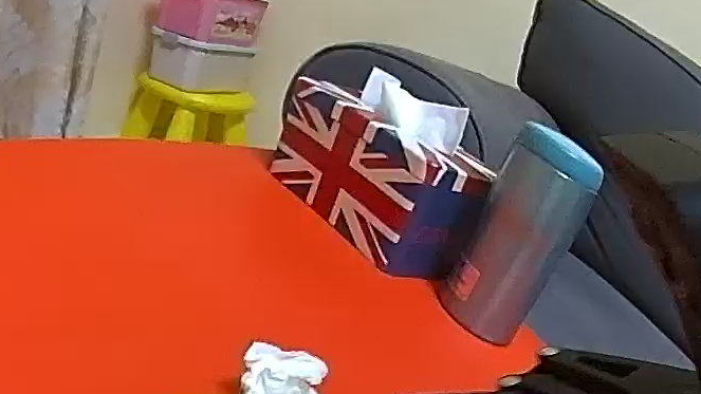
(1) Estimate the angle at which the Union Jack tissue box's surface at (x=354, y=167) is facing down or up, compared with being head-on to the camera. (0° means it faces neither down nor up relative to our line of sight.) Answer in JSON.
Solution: {"direction": "up", "degrees": 7}
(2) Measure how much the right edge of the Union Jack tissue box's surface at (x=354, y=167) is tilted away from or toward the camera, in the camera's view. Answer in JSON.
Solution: {"direction": "toward", "degrees": 46}
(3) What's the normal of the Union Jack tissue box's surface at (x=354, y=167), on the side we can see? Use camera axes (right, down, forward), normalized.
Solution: x=-0.72, y=-0.06, z=-0.69
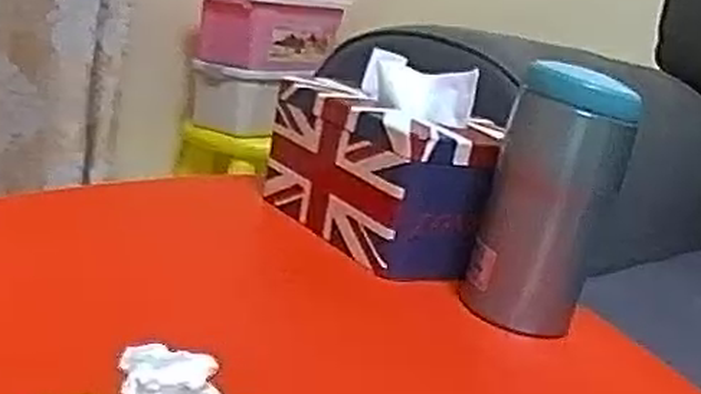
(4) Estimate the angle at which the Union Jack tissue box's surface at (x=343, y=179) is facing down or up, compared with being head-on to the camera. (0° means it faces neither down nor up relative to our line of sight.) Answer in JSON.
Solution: {"direction": "none", "degrees": 0}
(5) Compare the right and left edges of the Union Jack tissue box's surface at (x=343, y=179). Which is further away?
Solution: the left edge
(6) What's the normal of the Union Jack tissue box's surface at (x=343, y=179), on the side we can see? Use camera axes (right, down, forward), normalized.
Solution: x=-0.84, y=0.01, z=-0.55
